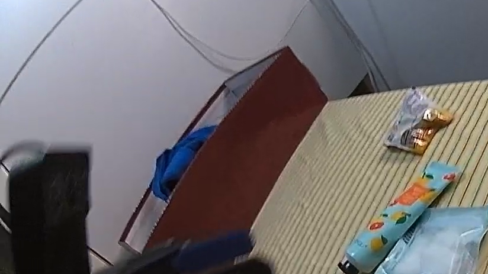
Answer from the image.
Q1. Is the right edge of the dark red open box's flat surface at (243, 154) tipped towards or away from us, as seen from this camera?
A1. away from us

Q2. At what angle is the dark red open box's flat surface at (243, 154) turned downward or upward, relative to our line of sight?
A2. 6° upward

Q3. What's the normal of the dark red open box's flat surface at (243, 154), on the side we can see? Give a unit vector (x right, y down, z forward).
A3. [0.48, -0.13, -0.87]

